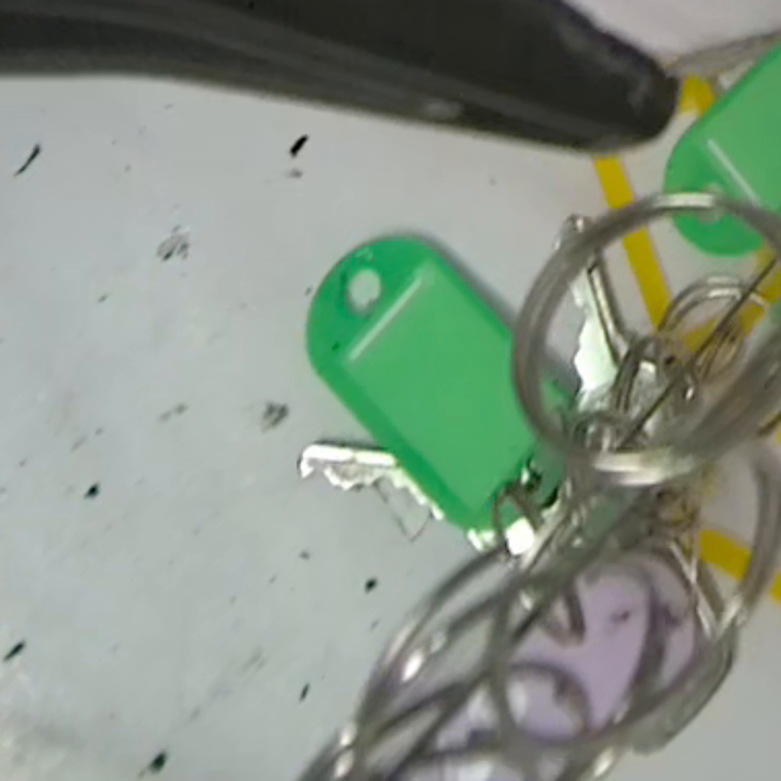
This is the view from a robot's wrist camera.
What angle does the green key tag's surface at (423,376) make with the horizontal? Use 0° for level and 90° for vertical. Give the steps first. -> Normal (right, down, forward): [-0.24, 0.00, -0.97]
Up: [-0.21, 0.01, -0.98]
Result: 2°
